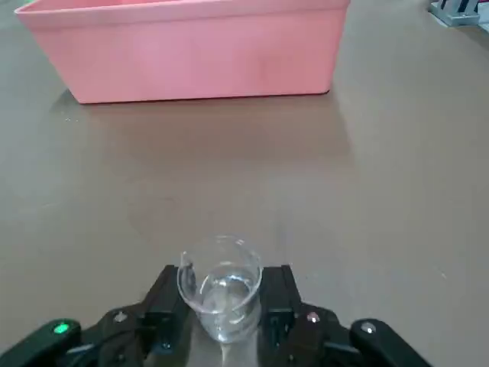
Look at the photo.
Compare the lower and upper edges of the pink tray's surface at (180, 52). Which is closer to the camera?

Upper.

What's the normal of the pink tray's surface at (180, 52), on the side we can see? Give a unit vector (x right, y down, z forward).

x=-0.06, y=0.77, z=-0.63

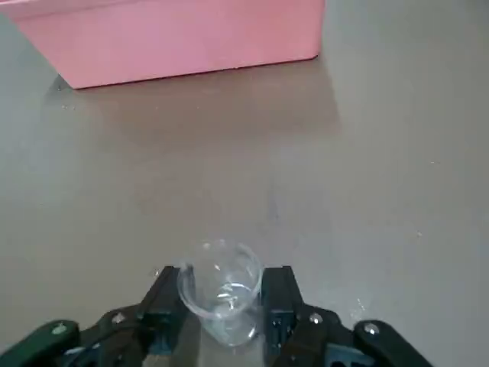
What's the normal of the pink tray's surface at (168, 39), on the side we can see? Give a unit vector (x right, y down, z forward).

x=-0.01, y=0.85, z=-0.52

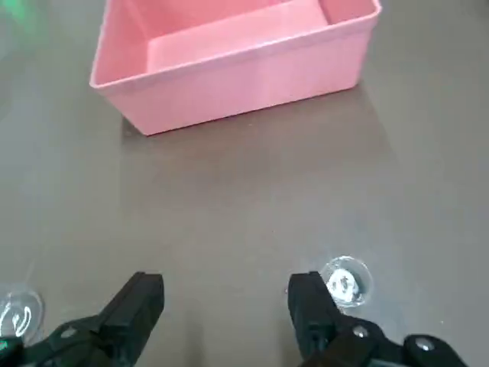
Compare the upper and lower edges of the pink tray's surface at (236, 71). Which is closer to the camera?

Upper.

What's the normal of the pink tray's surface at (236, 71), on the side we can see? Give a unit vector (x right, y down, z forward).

x=0.14, y=0.90, z=-0.42

